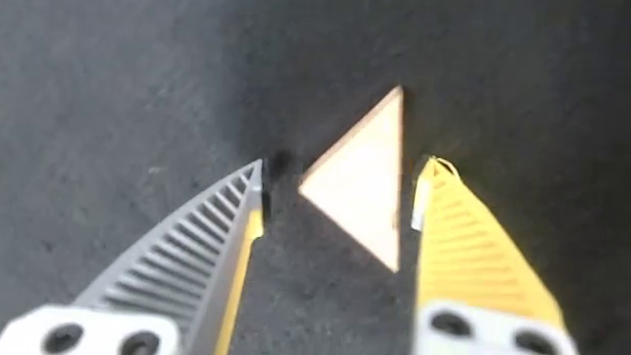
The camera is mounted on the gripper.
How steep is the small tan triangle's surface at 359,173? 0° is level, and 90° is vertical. 4 deg.
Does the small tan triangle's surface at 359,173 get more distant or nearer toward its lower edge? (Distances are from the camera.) More distant.
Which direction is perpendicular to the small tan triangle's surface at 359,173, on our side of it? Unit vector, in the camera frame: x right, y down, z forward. x=-0.12, y=0.41, z=-0.91
